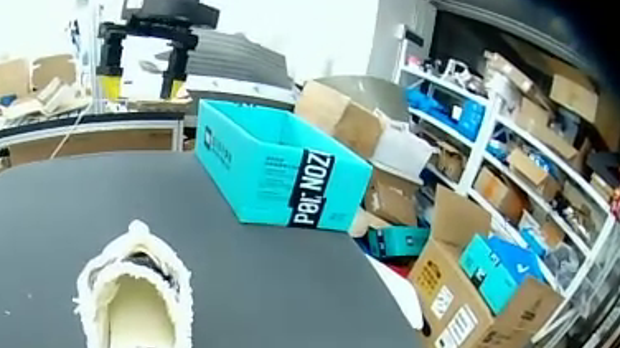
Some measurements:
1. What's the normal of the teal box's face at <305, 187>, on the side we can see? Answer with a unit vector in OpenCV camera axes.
x=0.45, y=0.40, z=-0.80
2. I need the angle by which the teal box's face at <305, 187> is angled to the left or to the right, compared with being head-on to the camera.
29 degrees right
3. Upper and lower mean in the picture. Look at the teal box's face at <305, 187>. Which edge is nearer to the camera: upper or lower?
upper
